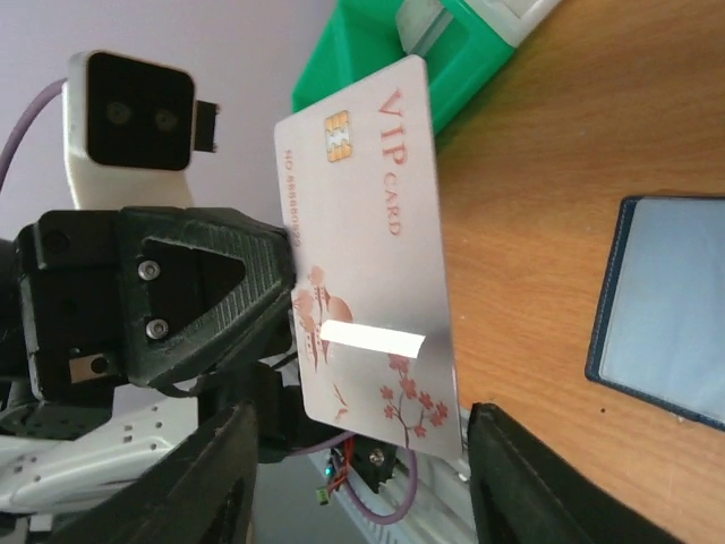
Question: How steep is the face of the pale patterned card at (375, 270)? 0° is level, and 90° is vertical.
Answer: 20°

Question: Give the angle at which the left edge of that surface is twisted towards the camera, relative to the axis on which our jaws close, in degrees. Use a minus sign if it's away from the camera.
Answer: -43

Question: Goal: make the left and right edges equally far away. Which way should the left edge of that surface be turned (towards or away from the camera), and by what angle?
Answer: turn it towards the camera by 42°

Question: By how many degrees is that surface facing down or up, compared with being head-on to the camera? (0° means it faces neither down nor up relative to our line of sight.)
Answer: down by 7°

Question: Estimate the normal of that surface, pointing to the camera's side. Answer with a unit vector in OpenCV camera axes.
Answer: [-0.69, 0.10, -0.72]

